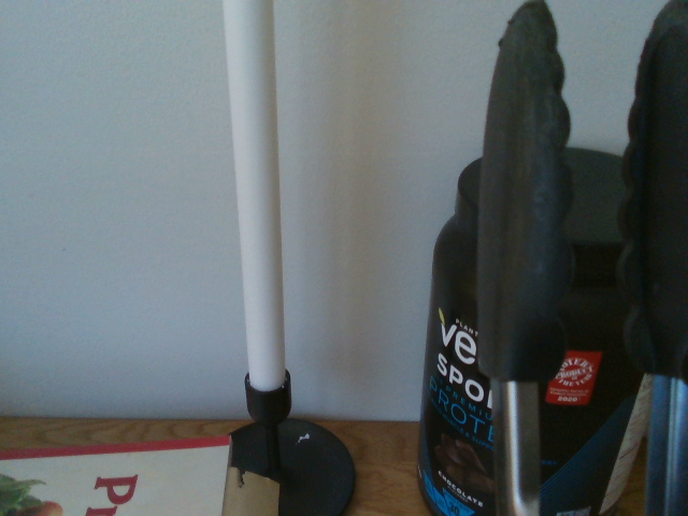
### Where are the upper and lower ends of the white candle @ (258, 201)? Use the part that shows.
(245, 0) and (269, 390)

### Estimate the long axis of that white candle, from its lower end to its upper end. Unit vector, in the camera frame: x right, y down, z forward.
(0.01, -0.85, -0.52)

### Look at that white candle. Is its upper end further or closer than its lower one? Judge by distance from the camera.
Closer.

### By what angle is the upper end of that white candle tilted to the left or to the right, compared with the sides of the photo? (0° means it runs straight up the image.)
4 degrees left.

